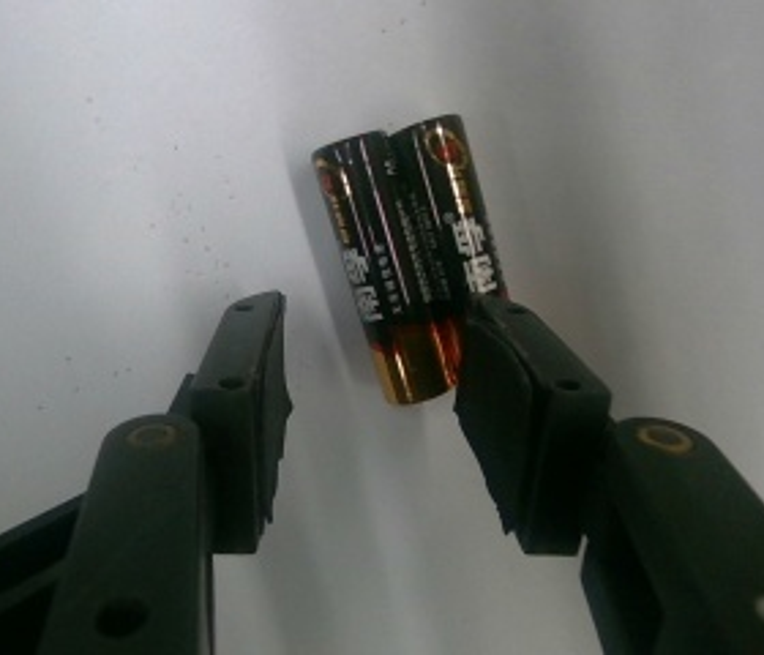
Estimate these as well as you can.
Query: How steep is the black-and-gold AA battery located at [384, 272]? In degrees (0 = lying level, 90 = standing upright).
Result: 1 degree
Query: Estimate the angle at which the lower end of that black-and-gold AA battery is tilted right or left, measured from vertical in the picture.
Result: 16 degrees right
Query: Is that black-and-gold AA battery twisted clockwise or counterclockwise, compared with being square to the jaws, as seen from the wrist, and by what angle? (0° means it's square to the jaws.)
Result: 17 degrees counterclockwise
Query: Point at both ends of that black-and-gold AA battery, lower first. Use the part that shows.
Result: [420, 401] and [347, 140]
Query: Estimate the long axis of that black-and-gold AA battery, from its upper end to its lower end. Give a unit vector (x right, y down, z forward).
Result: (0.27, 0.95, 0.18)
